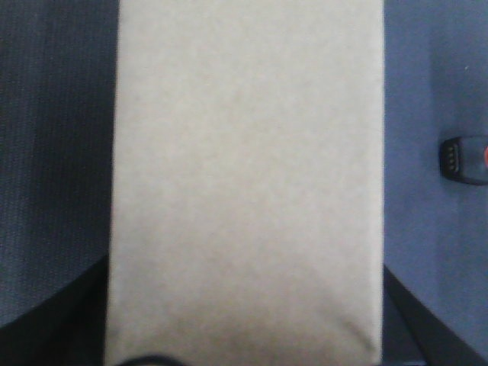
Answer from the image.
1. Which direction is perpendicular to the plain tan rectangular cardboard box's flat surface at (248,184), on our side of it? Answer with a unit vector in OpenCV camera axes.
[-0.01, -0.05, -1.00]
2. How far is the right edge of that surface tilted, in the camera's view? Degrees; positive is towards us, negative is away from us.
0
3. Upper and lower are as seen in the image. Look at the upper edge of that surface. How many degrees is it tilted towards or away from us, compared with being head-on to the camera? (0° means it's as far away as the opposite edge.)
3° away from us.
